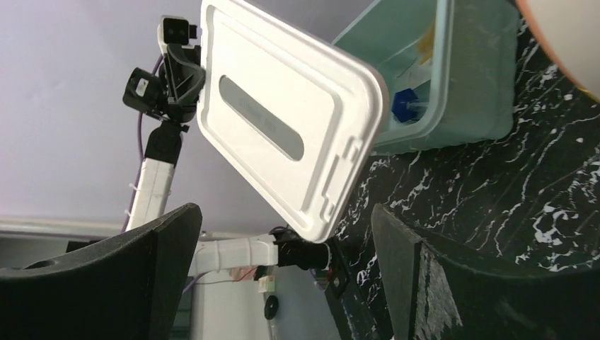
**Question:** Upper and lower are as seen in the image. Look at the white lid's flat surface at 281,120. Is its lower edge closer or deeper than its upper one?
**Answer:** Deeper

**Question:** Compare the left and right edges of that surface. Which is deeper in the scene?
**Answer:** Left

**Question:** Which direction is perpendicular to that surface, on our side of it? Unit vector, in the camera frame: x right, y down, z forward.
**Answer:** (-0.77, 0.26, -0.59)

